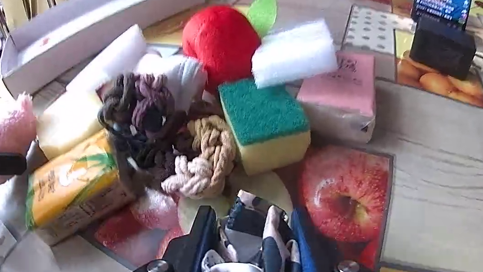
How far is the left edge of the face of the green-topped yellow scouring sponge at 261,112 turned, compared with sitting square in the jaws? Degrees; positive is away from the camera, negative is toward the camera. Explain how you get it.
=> Normal (right, down, forward): (-0.12, -0.67, -0.73)
Line between the fingertips: (1.00, 0.00, -0.04)
Result: 6
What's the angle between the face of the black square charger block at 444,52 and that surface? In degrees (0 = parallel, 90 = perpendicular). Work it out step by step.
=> Normal (right, down, forward): (-0.58, 0.60, -0.55)
Other normal: (-0.12, -0.67, -0.73)
Result: 86 deg
